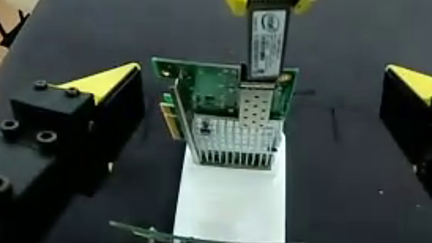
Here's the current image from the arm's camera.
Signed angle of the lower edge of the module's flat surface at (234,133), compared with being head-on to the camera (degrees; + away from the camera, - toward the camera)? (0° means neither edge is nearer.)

68

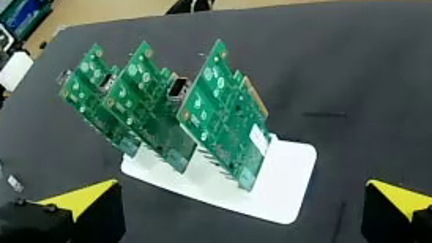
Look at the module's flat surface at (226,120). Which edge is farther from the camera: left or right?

The right edge.

